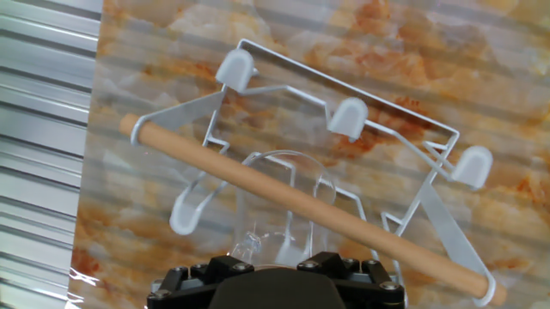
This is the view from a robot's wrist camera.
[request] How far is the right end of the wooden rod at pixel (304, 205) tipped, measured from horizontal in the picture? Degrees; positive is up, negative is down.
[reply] -25
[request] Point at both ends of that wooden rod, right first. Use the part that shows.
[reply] (486, 290) and (141, 128)
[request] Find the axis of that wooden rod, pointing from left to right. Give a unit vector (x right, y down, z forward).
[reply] [0.90, 0.42, -0.06]
